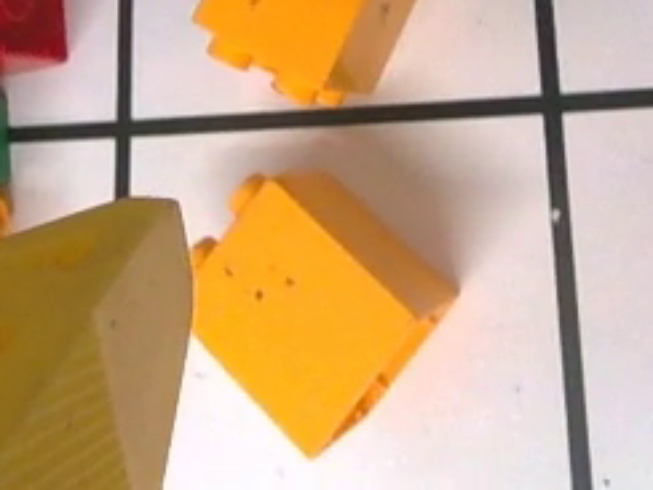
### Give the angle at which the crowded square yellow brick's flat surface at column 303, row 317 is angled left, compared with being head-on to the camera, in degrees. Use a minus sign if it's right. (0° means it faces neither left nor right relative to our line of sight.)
21

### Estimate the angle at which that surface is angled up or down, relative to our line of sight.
Down by 10°.

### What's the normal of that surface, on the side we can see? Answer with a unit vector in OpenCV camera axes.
x=-0.34, y=0.11, z=-0.93

